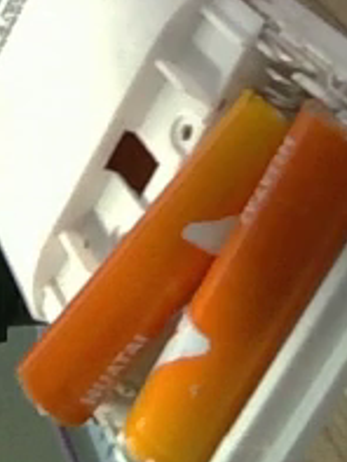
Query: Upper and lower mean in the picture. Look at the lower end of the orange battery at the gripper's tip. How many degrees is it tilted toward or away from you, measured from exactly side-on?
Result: Away by 12 degrees.
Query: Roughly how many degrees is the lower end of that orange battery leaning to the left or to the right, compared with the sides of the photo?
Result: Left by 37 degrees.
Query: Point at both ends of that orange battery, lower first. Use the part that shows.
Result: column 44, row 412 and column 272, row 106
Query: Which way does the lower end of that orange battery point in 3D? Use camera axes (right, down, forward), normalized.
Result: [-0.60, 0.78, 0.17]
